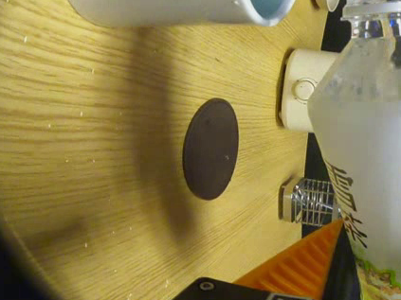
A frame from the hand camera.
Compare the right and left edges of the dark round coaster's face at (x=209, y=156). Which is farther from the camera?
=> The right edge.
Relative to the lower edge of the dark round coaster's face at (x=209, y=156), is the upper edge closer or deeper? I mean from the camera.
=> Closer.
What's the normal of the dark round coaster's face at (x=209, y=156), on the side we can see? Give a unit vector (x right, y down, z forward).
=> x=0.80, y=0.15, z=-0.58
